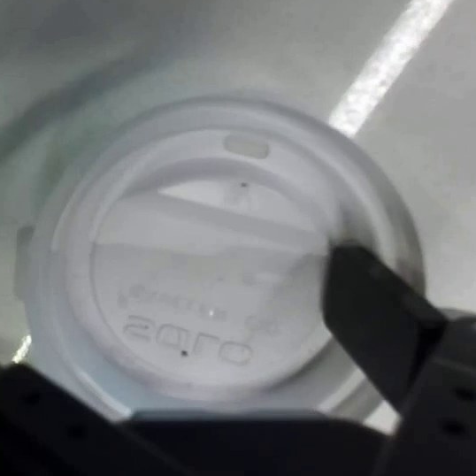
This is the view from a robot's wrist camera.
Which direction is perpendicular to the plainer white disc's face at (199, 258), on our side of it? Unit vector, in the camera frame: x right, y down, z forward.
(0.12, 0.29, -0.95)
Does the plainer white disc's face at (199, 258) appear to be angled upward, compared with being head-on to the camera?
No
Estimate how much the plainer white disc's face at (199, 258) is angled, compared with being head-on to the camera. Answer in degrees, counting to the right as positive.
4
